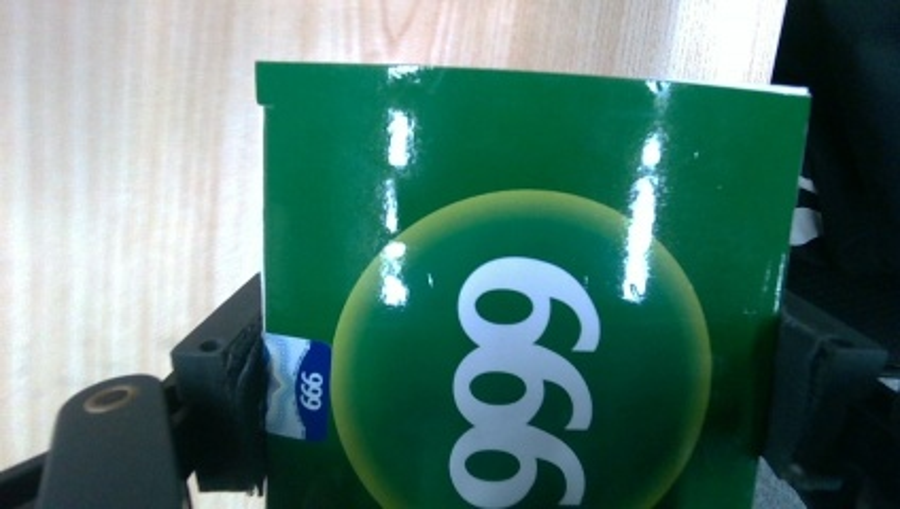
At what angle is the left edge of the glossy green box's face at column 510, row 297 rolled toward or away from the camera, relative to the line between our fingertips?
1° away from the camera
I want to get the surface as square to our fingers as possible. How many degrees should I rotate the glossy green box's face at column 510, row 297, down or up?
turn it 11° down
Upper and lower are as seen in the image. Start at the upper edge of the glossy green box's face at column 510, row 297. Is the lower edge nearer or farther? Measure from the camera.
farther
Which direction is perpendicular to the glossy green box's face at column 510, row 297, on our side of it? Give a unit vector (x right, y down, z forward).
x=-0.02, y=0.13, z=-0.99
